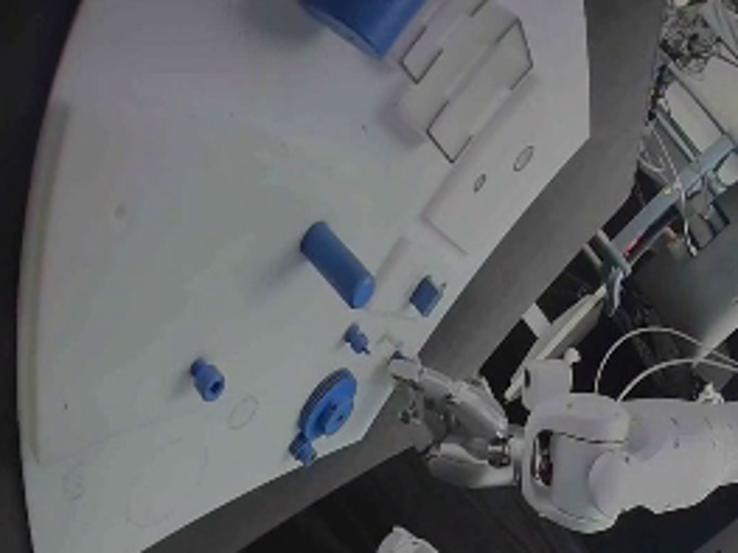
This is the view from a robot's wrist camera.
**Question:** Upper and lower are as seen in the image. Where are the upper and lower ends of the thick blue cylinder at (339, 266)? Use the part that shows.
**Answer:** (307, 232) and (369, 300)

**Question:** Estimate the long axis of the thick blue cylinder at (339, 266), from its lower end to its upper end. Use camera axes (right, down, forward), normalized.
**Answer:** x=-0.65, y=-0.62, z=0.43

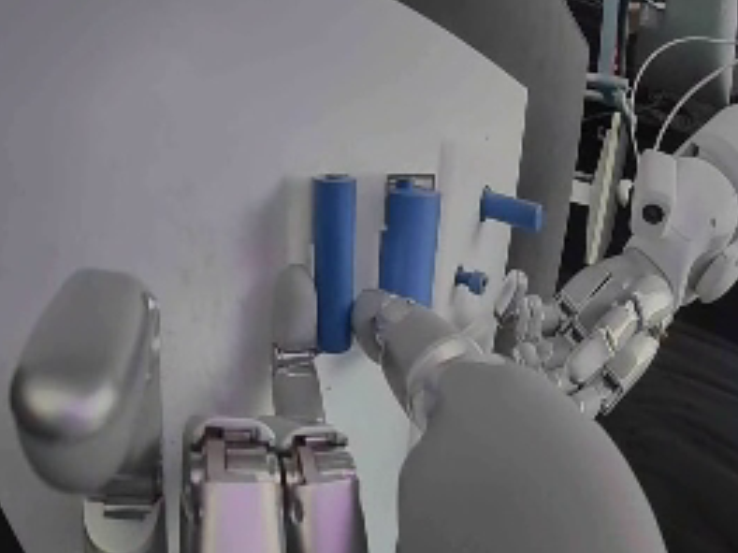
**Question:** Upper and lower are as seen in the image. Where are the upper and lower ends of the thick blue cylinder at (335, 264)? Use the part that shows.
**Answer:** (335, 175) and (335, 352)

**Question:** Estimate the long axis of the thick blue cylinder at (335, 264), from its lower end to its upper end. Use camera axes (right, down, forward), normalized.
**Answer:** x=0.03, y=-0.97, z=-0.26

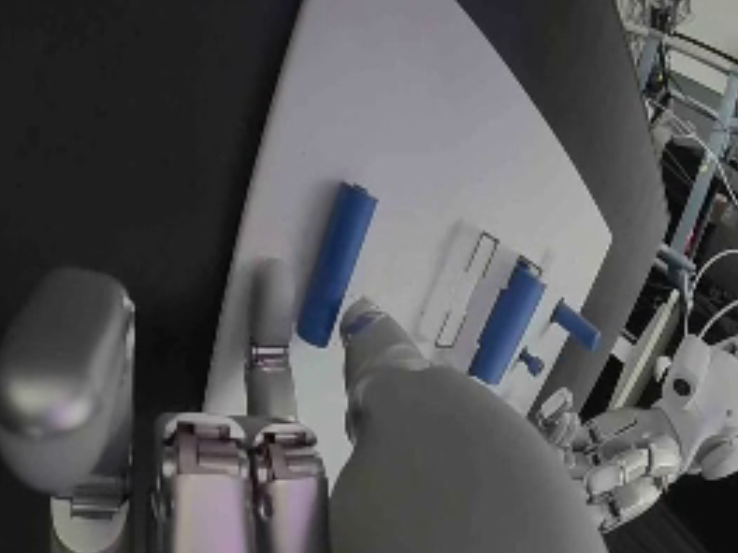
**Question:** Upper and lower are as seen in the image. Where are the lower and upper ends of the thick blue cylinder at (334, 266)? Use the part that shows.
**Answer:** (309, 342) and (361, 190)

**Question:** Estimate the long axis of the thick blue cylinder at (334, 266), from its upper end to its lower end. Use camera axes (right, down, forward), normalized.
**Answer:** x=-0.41, y=0.89, z=0.19

